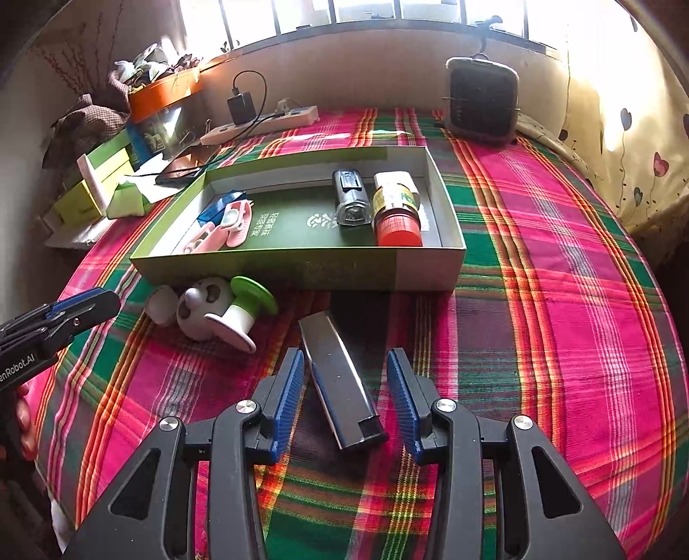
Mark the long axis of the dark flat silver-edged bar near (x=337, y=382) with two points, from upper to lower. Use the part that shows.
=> (x=312, y=314) and (x=364, y=449)
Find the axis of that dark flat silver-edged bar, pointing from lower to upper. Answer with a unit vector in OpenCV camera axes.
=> (-0.34, -0.66, 0.67)
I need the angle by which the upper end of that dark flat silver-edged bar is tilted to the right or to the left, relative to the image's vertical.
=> 21 degrees left
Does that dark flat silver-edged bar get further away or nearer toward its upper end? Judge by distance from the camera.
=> Further away
